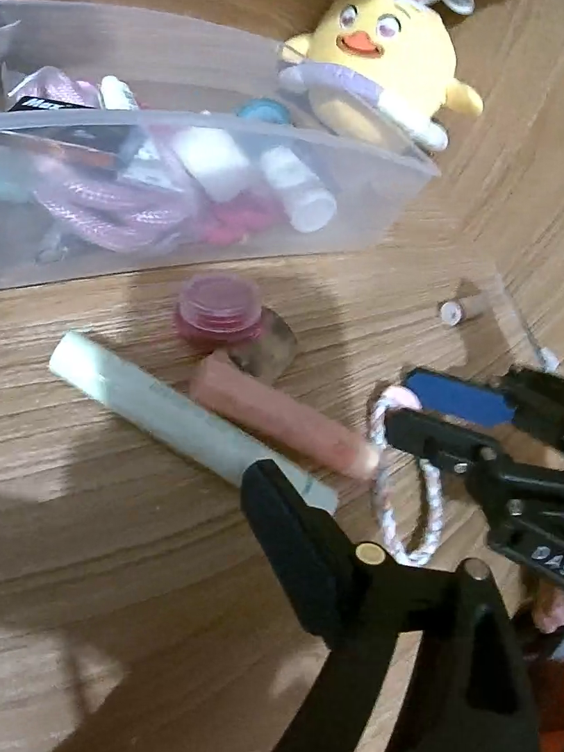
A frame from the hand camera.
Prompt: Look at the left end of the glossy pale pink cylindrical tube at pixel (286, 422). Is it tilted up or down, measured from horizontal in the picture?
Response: up

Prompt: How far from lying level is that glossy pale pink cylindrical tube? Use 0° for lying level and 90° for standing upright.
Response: 2 degrees

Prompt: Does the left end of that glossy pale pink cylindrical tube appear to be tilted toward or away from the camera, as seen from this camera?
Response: toward

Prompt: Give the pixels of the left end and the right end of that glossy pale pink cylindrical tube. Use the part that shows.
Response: (194, 375) and (377, 469)

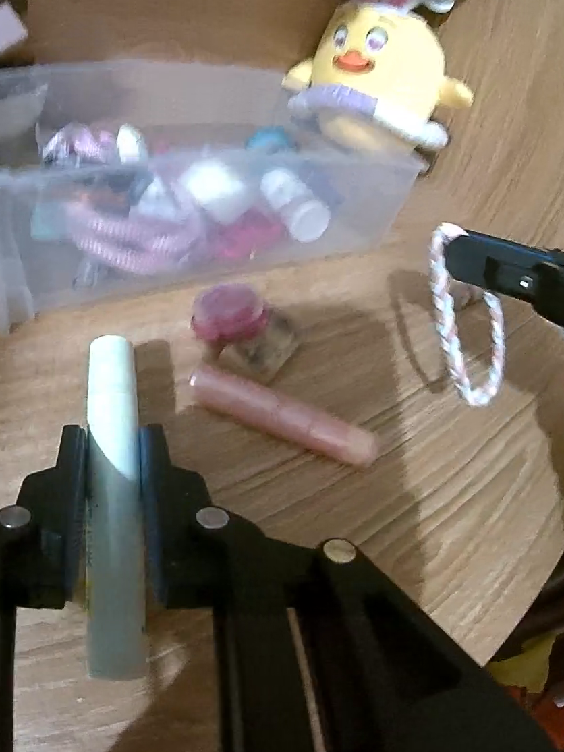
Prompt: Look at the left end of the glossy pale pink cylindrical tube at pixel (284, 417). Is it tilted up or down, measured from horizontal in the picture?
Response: up

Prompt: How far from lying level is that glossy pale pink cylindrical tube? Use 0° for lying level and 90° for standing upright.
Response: 1 degree

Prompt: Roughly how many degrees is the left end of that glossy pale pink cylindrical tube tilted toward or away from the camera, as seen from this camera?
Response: 9 degrees toward

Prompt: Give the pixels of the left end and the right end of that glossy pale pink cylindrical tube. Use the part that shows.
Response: (190, 377) and (377, 456)

